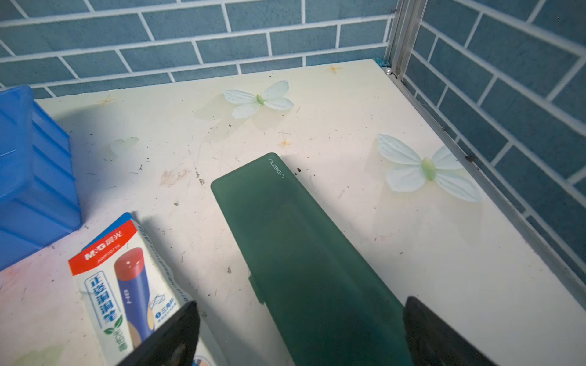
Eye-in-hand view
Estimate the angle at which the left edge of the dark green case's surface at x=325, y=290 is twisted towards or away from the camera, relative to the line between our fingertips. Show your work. Normal (right, down, forward): (-0.03, -0.64, -0.77)
Line between the fingertips: (1.00, 0.01, -0.01)
Result: 1 deg away from the camera
